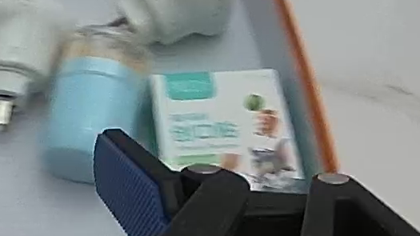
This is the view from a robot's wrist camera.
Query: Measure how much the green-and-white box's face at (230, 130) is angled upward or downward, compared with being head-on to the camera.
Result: Up by 31°.
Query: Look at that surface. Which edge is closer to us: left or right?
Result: Left.
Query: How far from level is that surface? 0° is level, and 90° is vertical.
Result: 2°.
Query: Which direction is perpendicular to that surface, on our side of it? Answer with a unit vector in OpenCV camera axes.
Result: (0.22, -0.52, -0.83)
